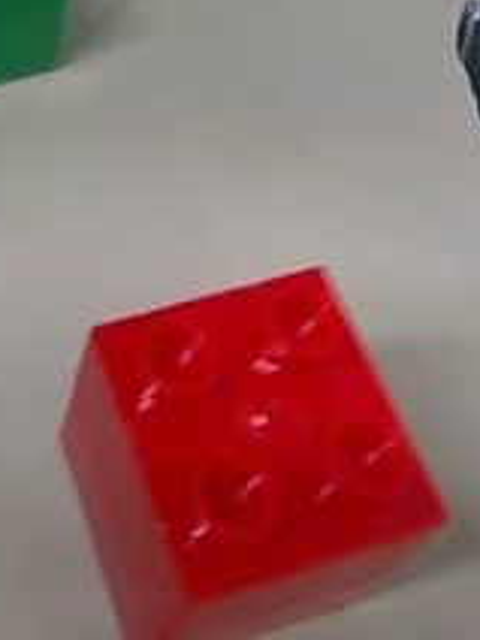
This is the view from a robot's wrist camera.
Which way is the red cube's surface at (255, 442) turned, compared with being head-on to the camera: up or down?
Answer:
up
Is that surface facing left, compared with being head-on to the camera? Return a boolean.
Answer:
false
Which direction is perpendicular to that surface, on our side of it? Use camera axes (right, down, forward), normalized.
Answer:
x=0.16, y=-0.44, z=-0.89
